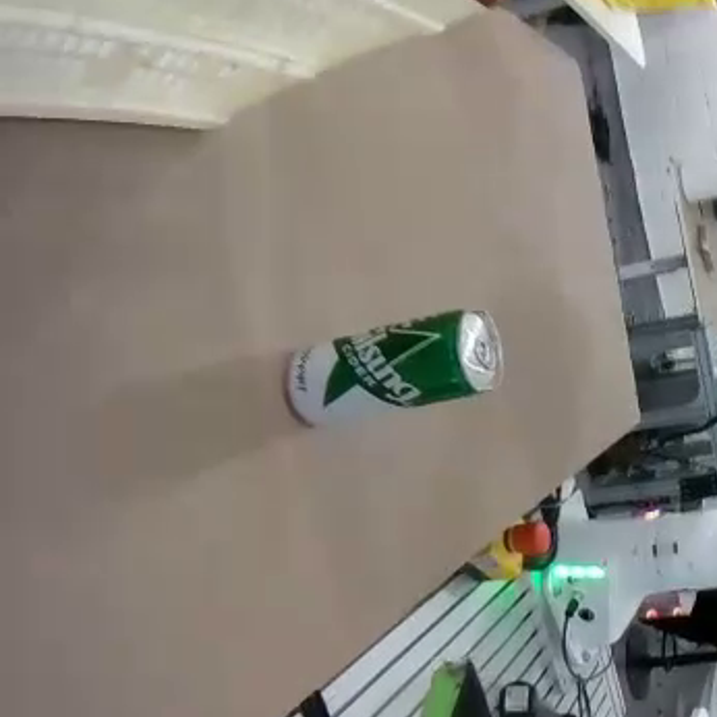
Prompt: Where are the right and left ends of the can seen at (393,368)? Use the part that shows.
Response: (500,345) and (286,393)

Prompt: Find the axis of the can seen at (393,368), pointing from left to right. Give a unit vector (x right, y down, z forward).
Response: [0.78, -0.18, -0.59]

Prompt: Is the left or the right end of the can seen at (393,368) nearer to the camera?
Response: Right

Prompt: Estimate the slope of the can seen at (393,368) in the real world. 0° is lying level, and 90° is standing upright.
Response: 89 degrees

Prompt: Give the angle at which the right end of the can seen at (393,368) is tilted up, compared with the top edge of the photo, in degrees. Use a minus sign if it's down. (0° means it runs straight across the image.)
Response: 13

